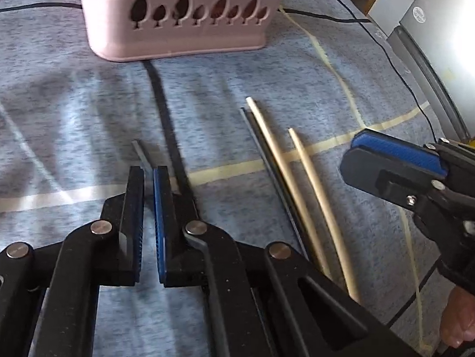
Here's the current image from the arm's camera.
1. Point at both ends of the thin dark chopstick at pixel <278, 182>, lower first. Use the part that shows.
<309, 258> and <241, 107>
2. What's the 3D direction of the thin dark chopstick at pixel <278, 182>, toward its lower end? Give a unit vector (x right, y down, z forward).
x=0.40, y=0.90, z=-0.17
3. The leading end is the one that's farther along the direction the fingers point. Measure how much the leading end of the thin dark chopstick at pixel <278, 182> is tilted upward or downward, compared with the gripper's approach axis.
42° up
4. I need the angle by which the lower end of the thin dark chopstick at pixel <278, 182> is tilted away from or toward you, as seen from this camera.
6° toward
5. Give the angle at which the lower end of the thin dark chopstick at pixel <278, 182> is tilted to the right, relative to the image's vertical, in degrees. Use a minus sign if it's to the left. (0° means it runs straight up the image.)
24
